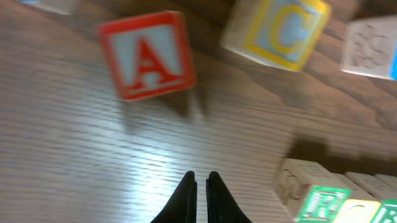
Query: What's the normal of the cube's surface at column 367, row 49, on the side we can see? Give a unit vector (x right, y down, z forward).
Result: x=-0.98, y=0.14, z=-0.12
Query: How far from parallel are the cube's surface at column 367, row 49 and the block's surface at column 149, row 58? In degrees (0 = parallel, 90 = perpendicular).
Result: 89 degrees
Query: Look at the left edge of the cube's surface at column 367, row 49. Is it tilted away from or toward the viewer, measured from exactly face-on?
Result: away
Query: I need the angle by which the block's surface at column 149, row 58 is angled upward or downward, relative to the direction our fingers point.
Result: 7 degrees up
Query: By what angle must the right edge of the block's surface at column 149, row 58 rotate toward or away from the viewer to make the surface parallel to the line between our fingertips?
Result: turn it 11 degrees toward the viewer
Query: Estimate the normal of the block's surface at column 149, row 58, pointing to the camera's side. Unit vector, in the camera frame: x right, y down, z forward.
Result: x=0.18, y=0.32, z=-0.93
